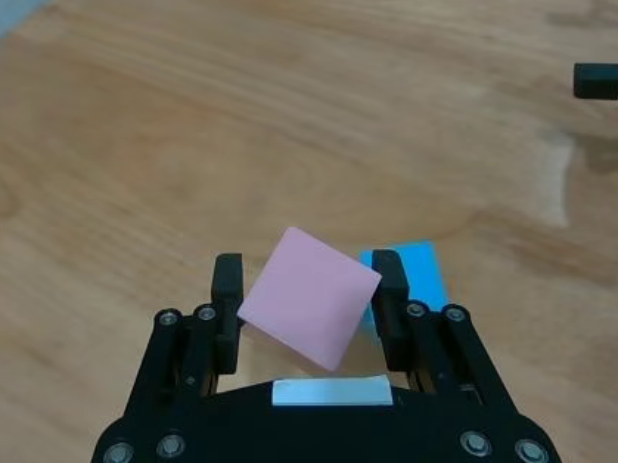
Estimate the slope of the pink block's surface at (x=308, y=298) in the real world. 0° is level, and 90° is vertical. 10°
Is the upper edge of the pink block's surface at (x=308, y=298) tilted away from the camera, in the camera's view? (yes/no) yes
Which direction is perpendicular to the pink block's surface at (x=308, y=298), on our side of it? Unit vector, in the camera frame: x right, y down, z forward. x=0.08, y=-0.30, z=-0.95
